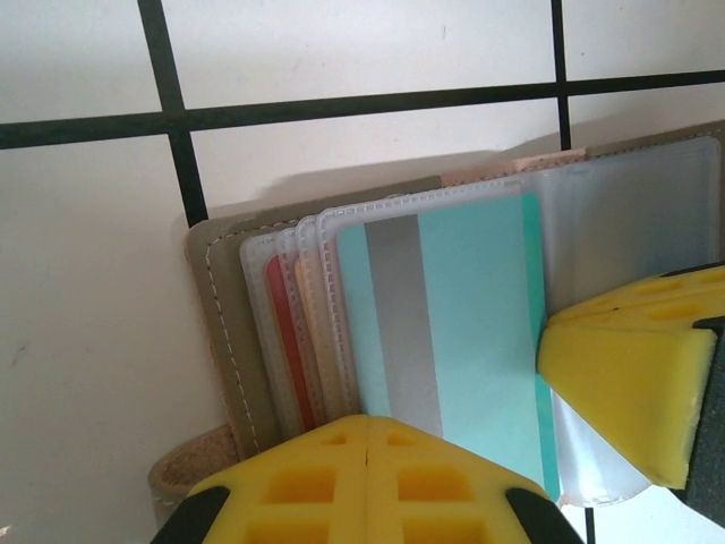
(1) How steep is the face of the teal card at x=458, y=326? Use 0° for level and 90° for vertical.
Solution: 1 degree
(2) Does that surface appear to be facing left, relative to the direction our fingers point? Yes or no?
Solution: no
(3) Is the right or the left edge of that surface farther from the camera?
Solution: the right edge
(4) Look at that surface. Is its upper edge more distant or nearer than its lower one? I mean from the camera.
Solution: nearer
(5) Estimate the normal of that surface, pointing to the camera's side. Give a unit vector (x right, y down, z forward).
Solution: x=0.43, y=0.10, z=-0.90
